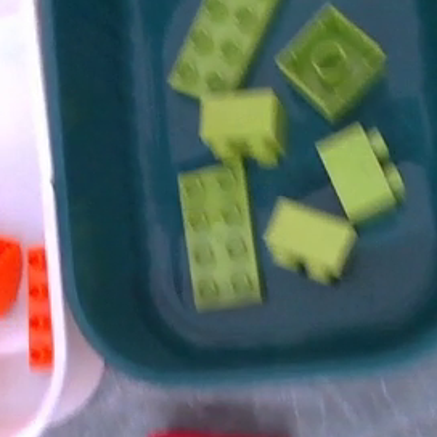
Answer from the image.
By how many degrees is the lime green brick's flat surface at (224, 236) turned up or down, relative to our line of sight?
8° up
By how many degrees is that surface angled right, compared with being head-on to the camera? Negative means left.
-18
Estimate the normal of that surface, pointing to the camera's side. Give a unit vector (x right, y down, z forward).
[-0.31, -0.15, -0.94]
